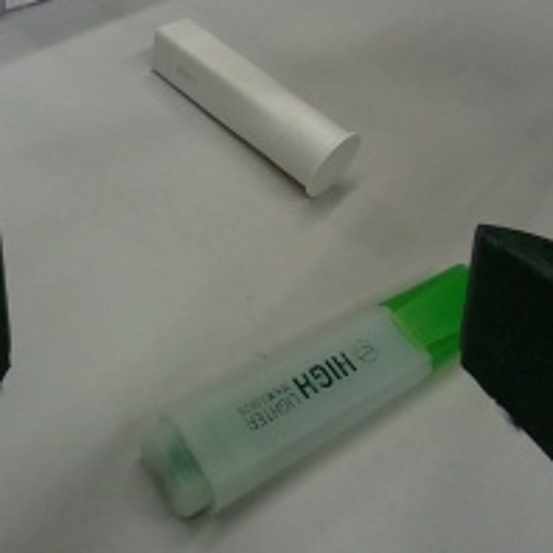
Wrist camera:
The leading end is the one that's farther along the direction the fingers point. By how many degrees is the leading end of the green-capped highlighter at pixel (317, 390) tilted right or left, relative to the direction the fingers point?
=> Right by 56 degrees.
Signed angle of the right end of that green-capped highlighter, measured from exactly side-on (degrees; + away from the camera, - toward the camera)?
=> 36
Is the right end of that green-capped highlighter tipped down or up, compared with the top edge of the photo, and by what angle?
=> Up by 32 degrees.
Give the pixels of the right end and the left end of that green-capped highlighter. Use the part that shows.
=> (481, 289) and (156, 488)
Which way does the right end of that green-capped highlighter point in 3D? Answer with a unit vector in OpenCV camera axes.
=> (0.74, -0.35, 0.57)
